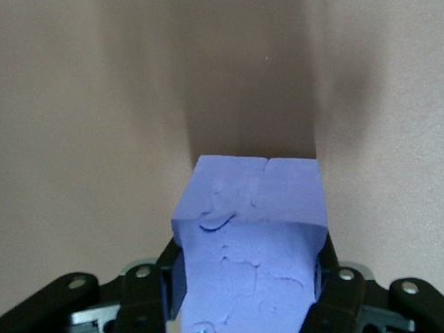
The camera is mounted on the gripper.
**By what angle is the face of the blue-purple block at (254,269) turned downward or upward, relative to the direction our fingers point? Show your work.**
Normal (right, down, forward): [-0.18, 0.40, -0.90]
Fingers: [0.15, -0.21, 0.97]
Result: Downward by 11°.

